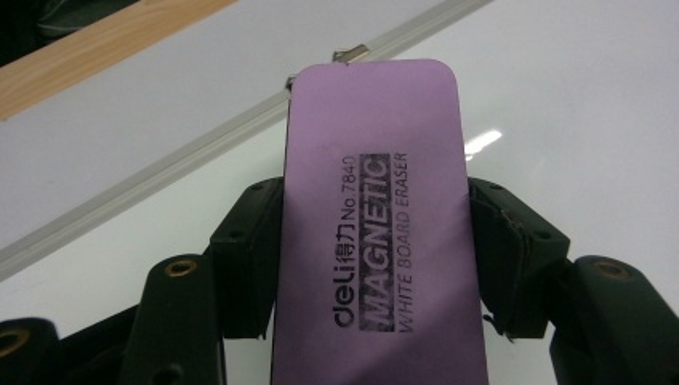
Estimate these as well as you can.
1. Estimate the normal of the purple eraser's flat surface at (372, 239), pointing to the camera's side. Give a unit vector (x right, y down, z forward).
(-0.08, -0.33, -0.94)
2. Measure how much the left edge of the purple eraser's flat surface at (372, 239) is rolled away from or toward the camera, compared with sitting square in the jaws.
5 deg away.
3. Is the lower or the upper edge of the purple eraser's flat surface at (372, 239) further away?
Upper.
